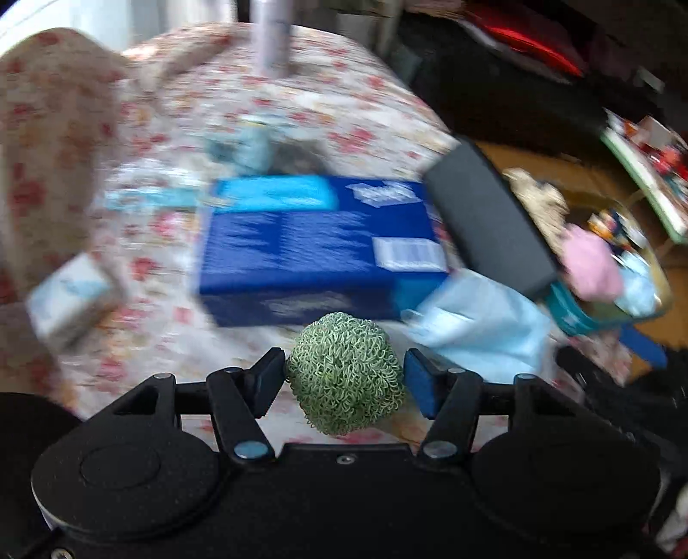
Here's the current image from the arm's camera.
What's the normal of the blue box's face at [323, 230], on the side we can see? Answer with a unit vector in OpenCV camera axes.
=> [0.09, -0.49, -0.86]
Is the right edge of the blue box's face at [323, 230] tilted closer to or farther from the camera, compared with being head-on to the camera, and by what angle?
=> farther from the camera by 3 degrees
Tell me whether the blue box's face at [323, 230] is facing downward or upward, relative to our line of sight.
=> upward
